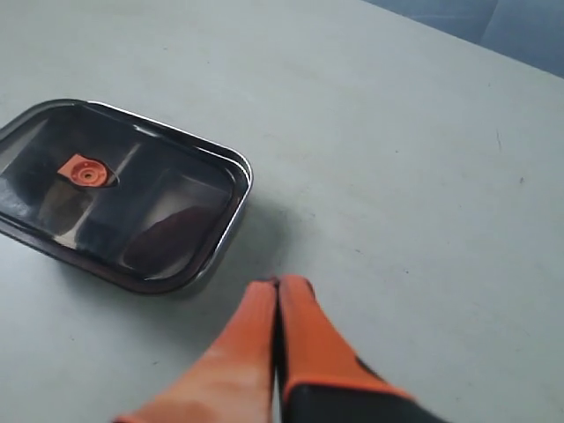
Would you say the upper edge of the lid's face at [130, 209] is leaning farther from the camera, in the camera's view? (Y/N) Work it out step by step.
Normal (right, down, forward): x=0.08, y=-0.44, z=-0.90
Result: Y

